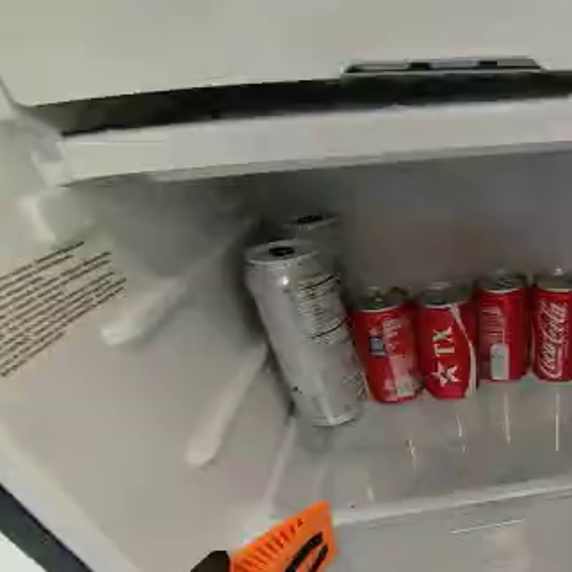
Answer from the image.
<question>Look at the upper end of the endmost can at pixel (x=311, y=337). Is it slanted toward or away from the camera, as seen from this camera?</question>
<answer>Toward the camera.</answer>
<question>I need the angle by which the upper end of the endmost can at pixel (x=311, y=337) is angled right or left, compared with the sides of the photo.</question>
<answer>20° left.</answer>
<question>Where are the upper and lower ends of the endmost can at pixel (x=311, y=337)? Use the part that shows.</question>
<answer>(x=276, y=240) and (x=341, y=422)</answer>
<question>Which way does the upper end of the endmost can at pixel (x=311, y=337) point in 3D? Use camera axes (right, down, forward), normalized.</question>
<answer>[-0.27, -0.92, -0.27]</answer>
